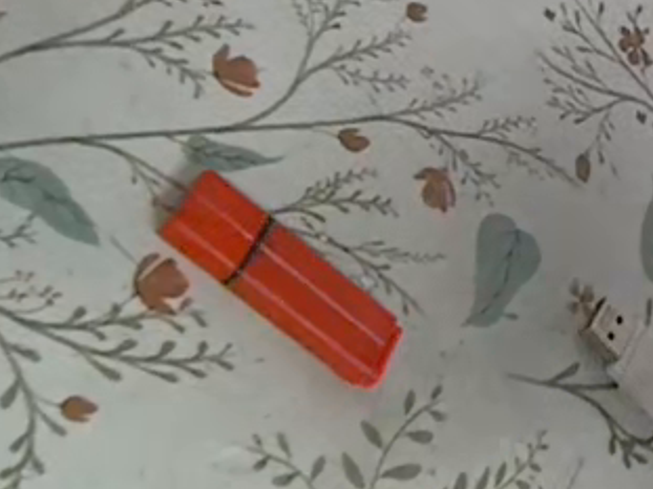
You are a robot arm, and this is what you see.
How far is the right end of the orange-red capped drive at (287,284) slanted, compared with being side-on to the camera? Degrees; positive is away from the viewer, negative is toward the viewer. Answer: 9
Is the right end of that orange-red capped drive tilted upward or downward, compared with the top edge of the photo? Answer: Downward.
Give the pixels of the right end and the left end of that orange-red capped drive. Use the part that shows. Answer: (393,366) and (176,198)
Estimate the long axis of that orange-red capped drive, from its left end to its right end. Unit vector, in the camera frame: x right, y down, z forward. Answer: [0.77, 0.62, 0.16]
